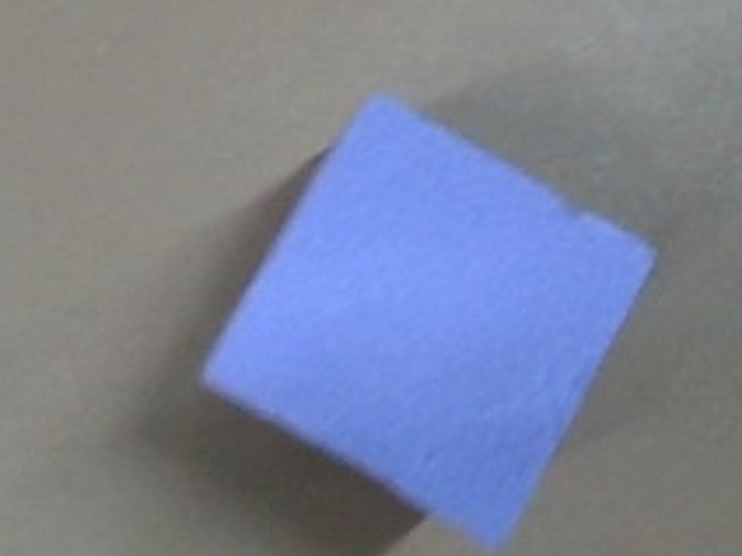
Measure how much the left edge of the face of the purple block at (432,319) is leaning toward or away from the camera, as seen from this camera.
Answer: 11° toward the camera
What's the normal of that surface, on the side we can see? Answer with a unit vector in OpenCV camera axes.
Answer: (0.15, -0.08, -0.98)
